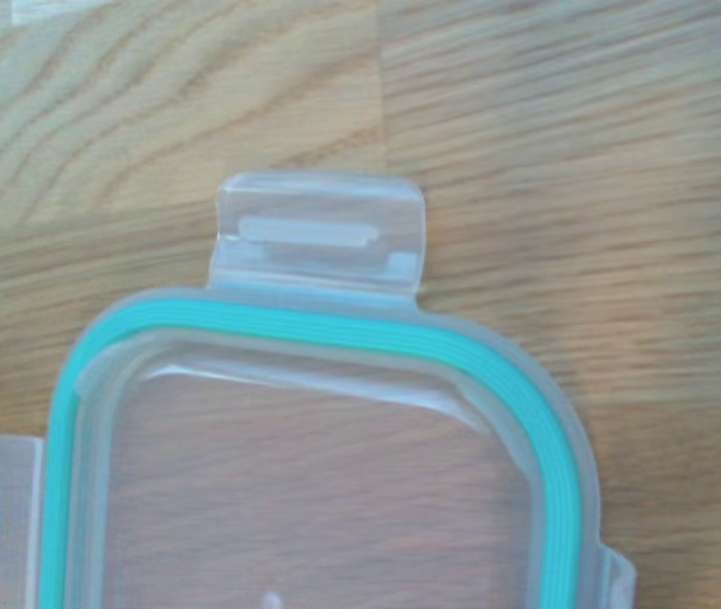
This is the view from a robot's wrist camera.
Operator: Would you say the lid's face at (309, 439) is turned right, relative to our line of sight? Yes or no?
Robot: no
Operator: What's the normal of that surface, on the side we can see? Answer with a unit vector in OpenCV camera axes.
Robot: x=-0.40, y=0.02, z=-0.92
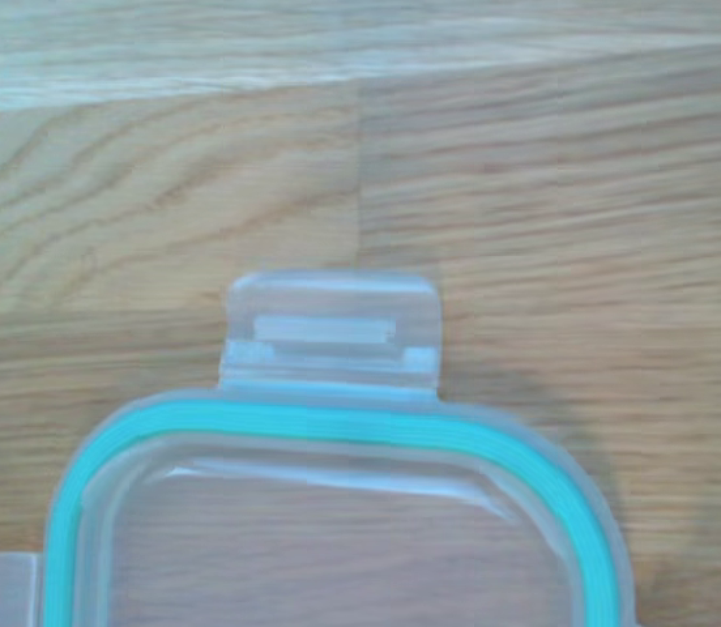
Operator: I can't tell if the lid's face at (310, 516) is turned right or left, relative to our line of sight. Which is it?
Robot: left
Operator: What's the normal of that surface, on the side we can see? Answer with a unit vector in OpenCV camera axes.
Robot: x=-0.29, y=-0.07, z=-0.95
